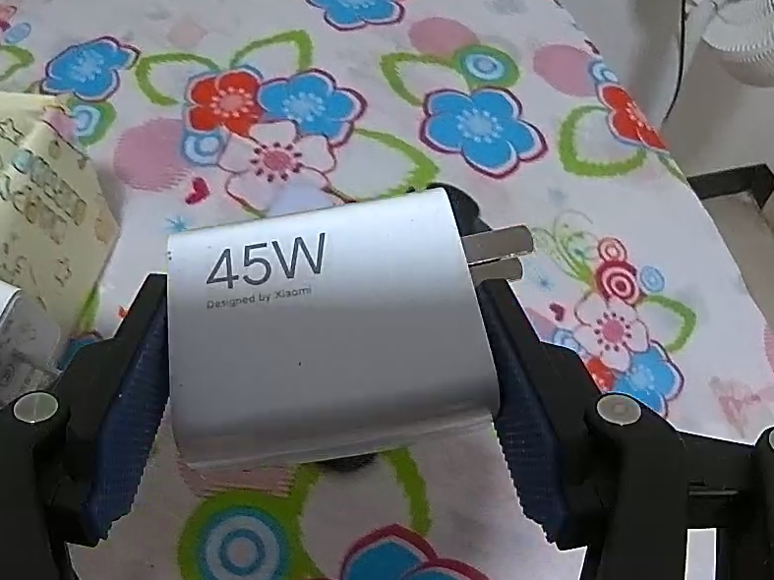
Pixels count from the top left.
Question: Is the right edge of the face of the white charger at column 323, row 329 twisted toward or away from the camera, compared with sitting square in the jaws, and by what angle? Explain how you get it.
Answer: Normal (right, down, forward): x=-0.03, y=-0.43, z=-0.90
Line between the fingertips: x=0.99, y=-0.01, z=0.10
Result: 6° toward the camera

